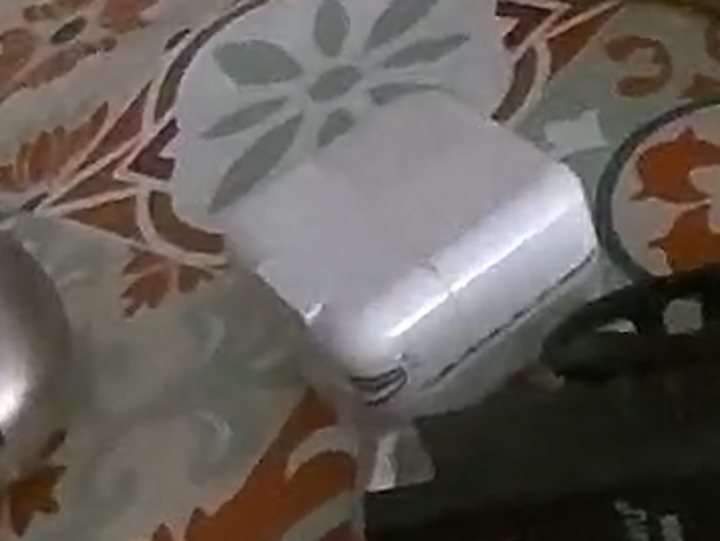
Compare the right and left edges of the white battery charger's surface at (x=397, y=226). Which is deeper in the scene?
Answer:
Left.
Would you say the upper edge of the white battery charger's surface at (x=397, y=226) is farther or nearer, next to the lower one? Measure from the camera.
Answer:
Farther.
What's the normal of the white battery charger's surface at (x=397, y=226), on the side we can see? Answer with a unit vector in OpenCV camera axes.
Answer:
x=-0.29, y=-0.68, z=-0.67
